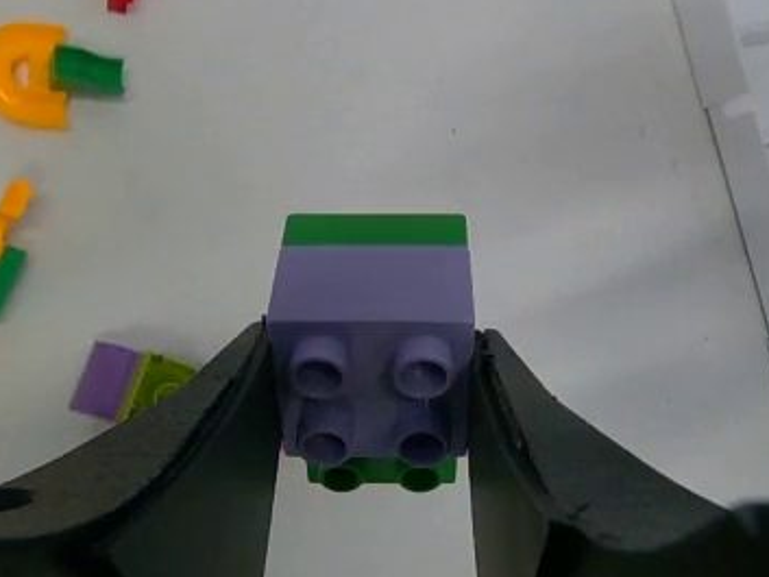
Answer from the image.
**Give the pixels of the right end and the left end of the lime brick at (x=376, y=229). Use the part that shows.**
(x=467, y=229) and (x=284, y=230)

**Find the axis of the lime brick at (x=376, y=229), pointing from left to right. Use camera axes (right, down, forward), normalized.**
(0.99, 0.00, -0.14)

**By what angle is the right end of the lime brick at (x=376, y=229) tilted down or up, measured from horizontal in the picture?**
0 deg.

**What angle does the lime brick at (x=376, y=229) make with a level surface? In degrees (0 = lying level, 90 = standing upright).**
36 deg.

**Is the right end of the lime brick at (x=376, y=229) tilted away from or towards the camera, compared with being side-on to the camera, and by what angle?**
Towards by 8 deg.

